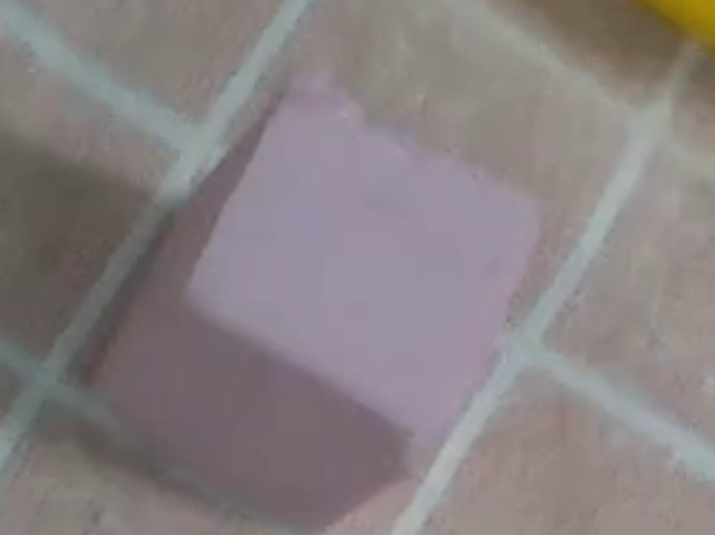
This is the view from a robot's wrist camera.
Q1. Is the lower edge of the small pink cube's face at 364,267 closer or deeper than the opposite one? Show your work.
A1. Normal (right, down, forward): x=0.39, y=-0.44, z=-0.81
Result: closer

